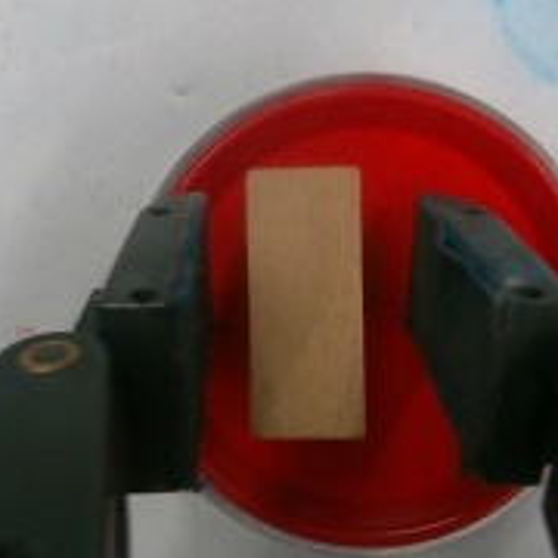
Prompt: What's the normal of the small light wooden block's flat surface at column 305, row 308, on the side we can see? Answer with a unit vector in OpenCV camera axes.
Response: x=-0.03, y=0.02, z=-1.00

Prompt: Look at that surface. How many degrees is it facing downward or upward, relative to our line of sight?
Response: 3° downward

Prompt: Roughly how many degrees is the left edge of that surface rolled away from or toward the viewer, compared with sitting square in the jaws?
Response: 2° away from the viewer

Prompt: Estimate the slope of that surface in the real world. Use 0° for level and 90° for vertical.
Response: 4°

